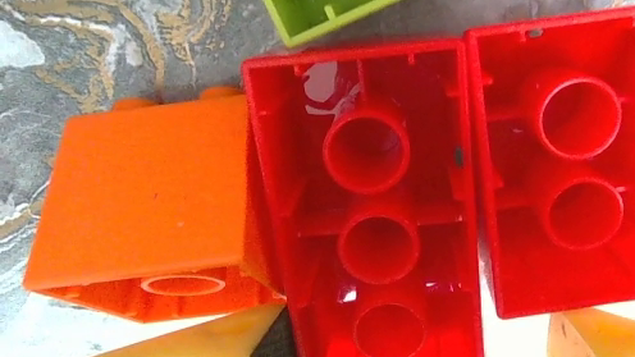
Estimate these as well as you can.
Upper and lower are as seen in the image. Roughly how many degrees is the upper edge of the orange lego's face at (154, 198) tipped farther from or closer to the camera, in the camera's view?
26 deg farther from the camera
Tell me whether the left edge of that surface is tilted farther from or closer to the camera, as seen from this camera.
farther from the camera
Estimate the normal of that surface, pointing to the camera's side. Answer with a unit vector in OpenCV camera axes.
x=-0.20, y=-0.43, z=-0.88
